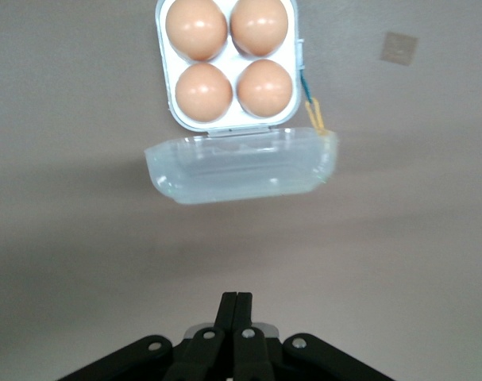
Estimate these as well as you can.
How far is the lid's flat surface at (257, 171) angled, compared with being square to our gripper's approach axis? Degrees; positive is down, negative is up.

14

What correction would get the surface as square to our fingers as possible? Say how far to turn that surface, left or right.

turn it 7° left

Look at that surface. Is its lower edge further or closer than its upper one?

further

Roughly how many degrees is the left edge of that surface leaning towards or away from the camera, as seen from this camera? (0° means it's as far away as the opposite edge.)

8° towards

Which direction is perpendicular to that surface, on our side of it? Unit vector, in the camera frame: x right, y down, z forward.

(0.08, 0.31, -0.95)

